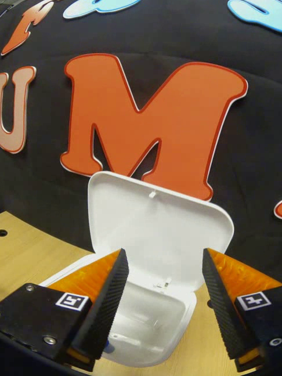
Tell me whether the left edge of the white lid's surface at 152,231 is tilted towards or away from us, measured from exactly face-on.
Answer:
away from us
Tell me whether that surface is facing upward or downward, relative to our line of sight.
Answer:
downward
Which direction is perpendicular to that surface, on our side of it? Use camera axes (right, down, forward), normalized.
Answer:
x=-0.52, y=0.29, z=-0.80
